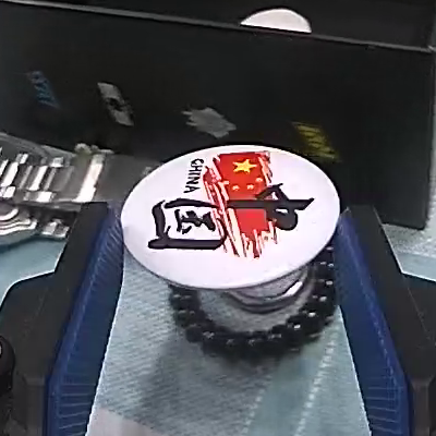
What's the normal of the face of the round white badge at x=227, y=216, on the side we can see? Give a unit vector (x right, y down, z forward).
(-0.12, -0.63, -0.77)
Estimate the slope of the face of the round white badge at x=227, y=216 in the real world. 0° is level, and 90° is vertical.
8 degrees
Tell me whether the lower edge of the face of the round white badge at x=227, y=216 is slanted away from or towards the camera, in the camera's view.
towards
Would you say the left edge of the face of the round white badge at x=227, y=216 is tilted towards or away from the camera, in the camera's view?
away
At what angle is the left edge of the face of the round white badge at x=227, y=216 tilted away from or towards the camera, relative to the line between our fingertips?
6 degrees away
